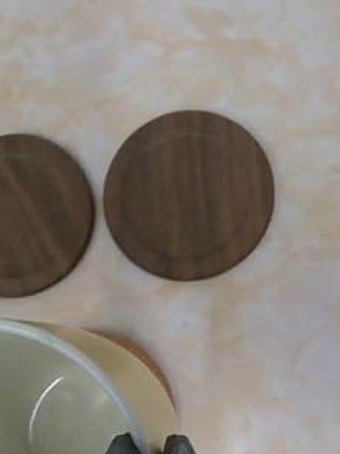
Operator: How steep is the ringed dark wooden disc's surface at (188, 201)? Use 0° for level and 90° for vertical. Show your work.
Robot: Normal (right, down, forward): [-0.16, -0.21, -0.96]
Up: [-0.14, -0.23, -0.96]
Result: 1°
